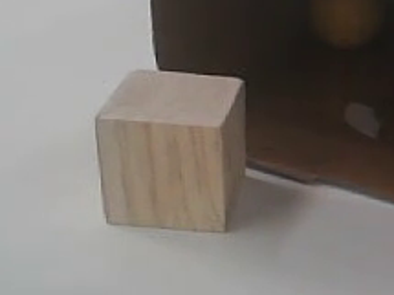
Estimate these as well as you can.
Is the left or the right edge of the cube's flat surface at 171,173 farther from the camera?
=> Left.
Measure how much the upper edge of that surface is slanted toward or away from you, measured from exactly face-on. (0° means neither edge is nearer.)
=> Toward by 30°.
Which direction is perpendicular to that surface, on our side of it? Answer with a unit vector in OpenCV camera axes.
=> [-0.24, 0.47, -0.85]
